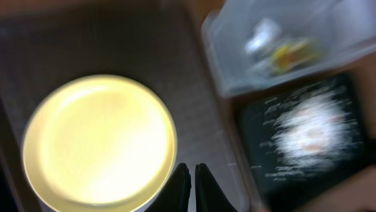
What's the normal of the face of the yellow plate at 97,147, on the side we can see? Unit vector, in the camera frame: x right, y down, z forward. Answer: [0.27, -0.07, -0.96]
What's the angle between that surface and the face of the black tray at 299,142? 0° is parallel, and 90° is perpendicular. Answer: 0 degrees.
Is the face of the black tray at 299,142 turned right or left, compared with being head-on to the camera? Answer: Right.
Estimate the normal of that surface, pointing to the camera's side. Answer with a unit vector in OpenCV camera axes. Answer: [0.26, -0.08, -0.96]
